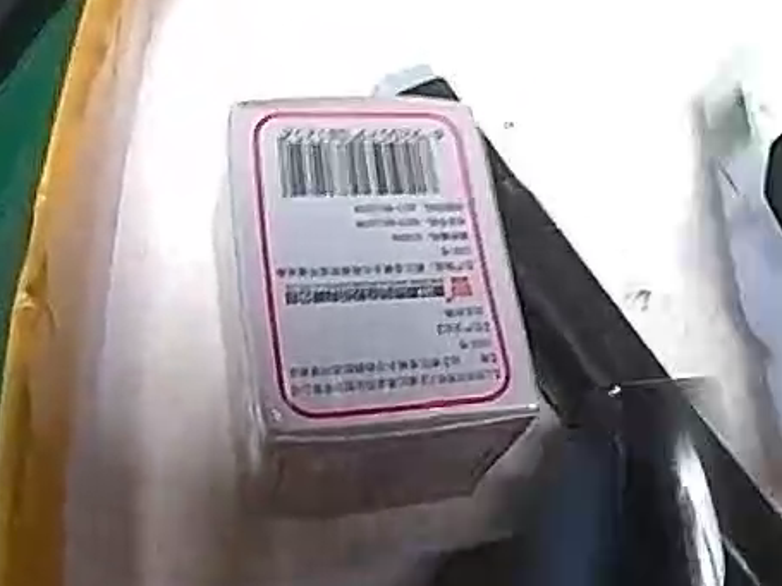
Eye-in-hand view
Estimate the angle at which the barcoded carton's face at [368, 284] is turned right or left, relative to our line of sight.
11 deg right

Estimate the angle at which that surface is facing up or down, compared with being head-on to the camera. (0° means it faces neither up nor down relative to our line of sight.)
24 deg up

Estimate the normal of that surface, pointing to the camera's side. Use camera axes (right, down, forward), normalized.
(0.19, -0.39, -0.90)

